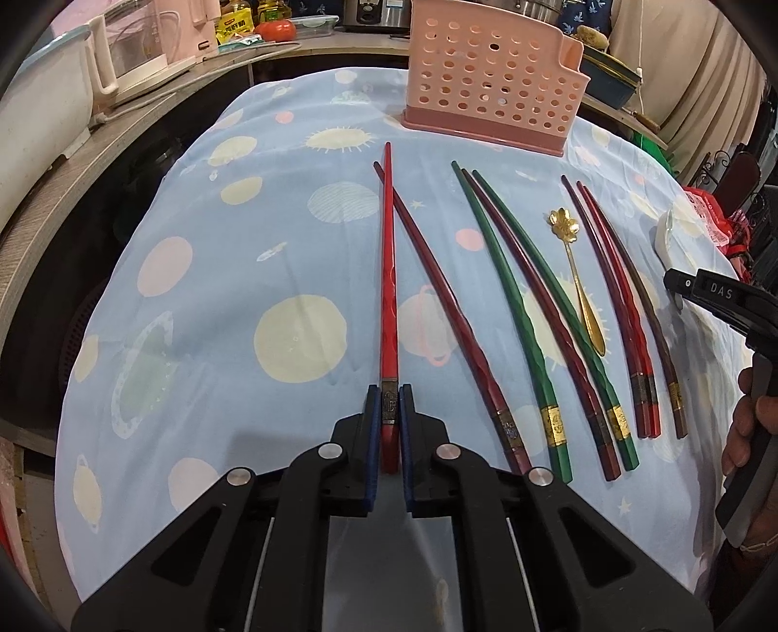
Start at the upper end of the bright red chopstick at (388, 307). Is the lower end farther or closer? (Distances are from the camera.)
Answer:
closer
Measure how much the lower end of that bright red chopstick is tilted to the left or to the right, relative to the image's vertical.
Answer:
0°
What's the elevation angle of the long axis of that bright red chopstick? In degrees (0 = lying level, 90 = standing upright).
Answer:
2°
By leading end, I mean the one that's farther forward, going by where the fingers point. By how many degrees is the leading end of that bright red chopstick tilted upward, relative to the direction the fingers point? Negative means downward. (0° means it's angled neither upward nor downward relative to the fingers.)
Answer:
42
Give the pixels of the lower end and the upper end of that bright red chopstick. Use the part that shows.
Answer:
(390, 473) and (387, 142)
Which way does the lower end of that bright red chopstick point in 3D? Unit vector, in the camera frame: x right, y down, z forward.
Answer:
(0.01, 0.85, -0.53)
